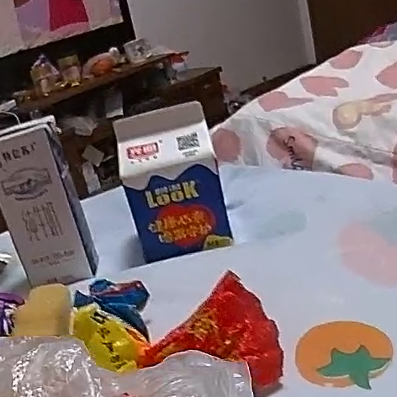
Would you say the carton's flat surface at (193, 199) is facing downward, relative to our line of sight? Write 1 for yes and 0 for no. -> 1
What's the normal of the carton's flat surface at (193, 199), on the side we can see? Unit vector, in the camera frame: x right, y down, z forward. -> x=0.07, y=0.35, z=-0.94
